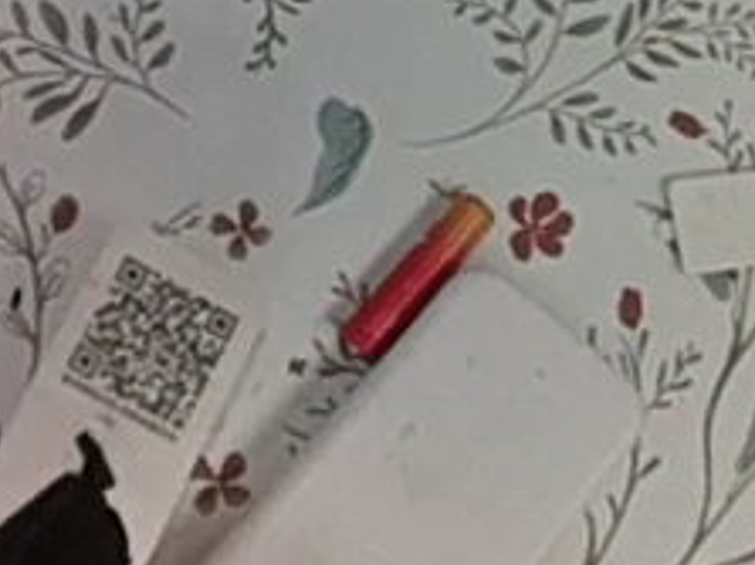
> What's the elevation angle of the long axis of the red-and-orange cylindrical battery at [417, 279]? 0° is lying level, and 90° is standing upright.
2 deg
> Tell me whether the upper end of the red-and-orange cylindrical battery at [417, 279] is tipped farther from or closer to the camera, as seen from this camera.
Farther from the camera
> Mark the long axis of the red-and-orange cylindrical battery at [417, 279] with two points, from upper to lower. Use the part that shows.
[484, 204] and [350, 353]
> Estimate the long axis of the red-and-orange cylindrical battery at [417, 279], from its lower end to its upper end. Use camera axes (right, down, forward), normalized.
(0.66, -0.73, 0.20)
